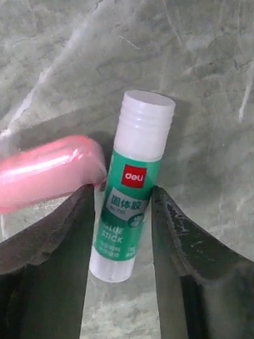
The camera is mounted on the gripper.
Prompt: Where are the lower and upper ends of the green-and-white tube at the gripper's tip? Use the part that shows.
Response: (x=107, y=281) and (x=151, y=92)

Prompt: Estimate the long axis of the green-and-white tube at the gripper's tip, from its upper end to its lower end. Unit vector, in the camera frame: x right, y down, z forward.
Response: [-0.20, 0.89, 0.41]

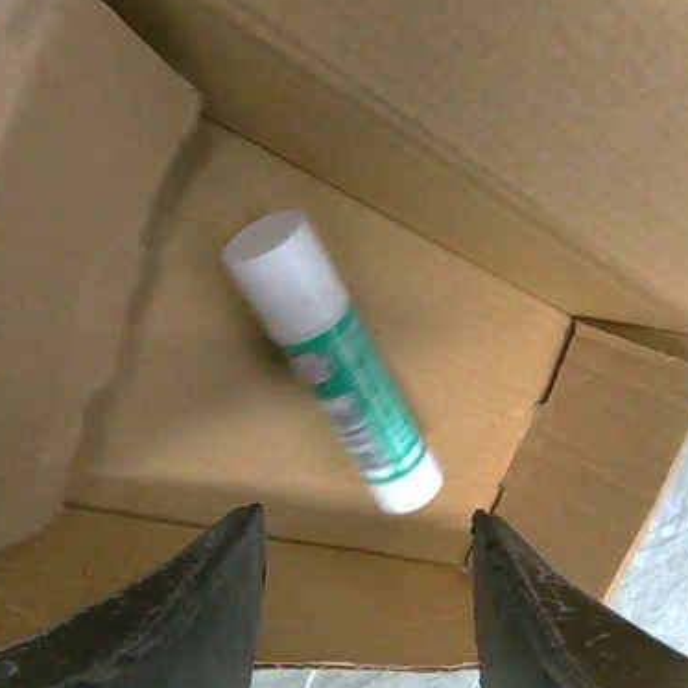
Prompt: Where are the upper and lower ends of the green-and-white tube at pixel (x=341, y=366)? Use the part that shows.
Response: (x=259, y=217) and (x=419, y=509)

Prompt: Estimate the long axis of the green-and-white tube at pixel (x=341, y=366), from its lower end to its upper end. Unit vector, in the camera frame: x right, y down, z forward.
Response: [-0.41, -0.77, -0.49]

